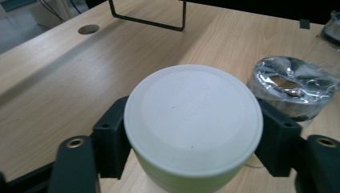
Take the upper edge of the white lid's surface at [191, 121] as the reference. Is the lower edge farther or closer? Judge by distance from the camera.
Closer
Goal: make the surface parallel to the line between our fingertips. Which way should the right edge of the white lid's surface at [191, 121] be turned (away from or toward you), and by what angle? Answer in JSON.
{"turn": "away", "degrees": 1}
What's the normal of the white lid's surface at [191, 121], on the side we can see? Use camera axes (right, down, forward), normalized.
(-0.01, -0.64, -0.77)
